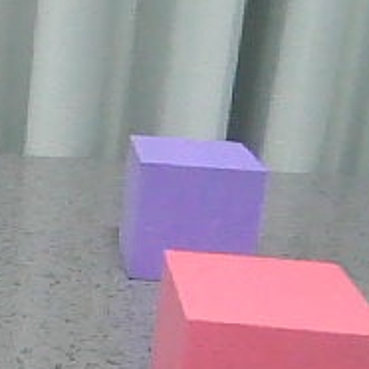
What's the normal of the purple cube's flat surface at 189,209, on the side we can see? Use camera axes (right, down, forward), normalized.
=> (0.14, 0.32, -0.94)
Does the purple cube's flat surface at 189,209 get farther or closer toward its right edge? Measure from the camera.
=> Farther.
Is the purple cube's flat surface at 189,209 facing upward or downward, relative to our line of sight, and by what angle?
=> Downward by 20 deg.
